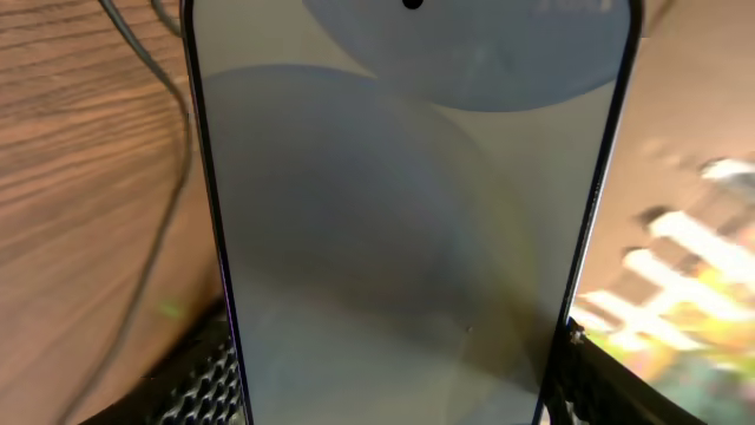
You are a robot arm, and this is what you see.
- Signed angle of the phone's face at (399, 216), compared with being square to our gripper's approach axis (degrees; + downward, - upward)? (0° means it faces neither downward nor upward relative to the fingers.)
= -6
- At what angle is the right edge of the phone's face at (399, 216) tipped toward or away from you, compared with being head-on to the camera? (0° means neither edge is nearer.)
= 0 degrees.
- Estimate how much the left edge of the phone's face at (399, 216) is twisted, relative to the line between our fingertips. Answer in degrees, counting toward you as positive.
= -3
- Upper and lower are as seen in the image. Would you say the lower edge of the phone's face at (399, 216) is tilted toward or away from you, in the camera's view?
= Away.
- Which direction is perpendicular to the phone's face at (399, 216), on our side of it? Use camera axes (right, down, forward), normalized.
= (-0.06, 0.34, -0.94)
